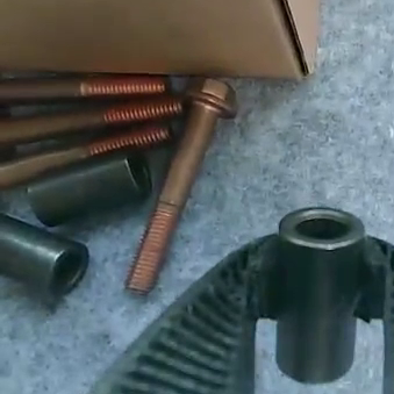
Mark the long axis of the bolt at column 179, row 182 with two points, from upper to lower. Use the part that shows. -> column 219, row 80 and column 135, row 292
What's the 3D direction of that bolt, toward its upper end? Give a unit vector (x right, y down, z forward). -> (0.34, -0.94, 0.05)
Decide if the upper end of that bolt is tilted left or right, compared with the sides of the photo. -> Right.
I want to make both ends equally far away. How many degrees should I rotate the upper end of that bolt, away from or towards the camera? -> Turn it 4° towards the camera.
